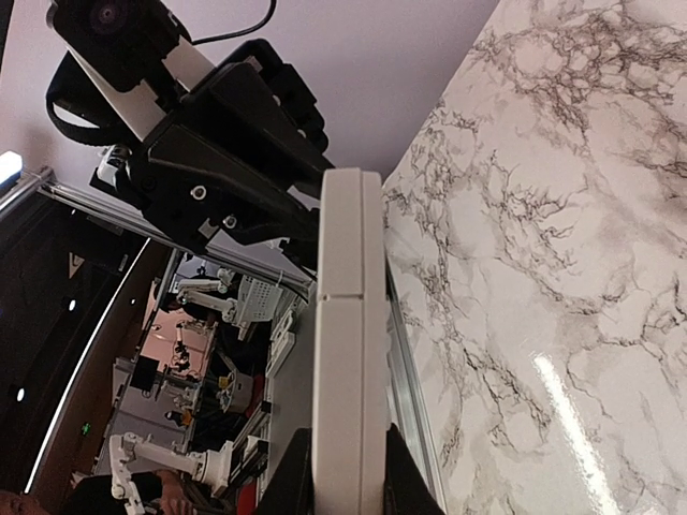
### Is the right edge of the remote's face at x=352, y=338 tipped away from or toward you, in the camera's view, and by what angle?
5° away

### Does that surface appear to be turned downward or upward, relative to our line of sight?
up

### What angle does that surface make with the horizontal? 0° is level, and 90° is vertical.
68°

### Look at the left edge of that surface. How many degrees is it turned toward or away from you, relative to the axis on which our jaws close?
2° toward

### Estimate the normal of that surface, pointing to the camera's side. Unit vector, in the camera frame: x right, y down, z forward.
[0.06, -0.36, -0.93]

